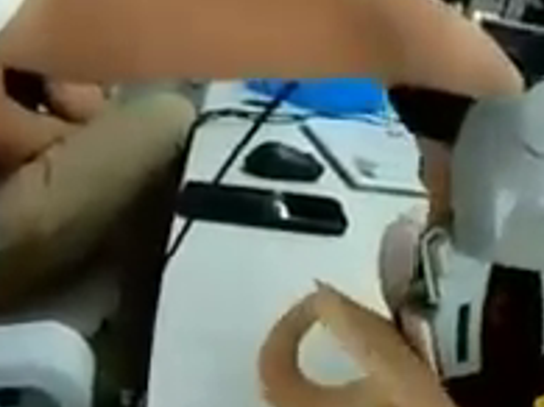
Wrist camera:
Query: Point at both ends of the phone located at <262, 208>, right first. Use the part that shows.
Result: <348, 218> and <176, 198>
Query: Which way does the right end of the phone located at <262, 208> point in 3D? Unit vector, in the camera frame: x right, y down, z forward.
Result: [0.99, 0.12, 0.02]
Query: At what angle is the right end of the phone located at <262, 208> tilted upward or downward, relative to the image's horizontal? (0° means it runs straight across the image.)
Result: down by 7°
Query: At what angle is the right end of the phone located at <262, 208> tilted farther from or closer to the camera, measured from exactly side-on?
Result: 0°
